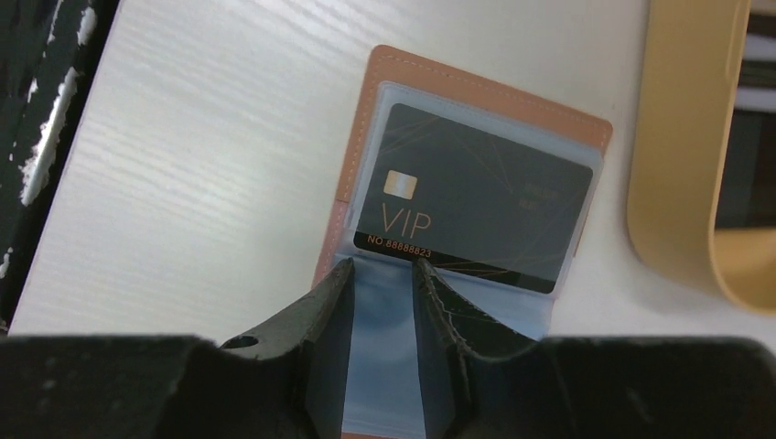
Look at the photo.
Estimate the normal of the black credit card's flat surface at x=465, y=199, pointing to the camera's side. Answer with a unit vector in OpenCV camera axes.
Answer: [0.16, 0.15, -0.98]
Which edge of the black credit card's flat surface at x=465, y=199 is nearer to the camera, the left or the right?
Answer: Left
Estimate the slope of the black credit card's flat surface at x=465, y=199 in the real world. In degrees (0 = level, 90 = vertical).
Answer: 2 degrees
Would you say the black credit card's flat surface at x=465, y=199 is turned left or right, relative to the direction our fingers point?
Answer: Right
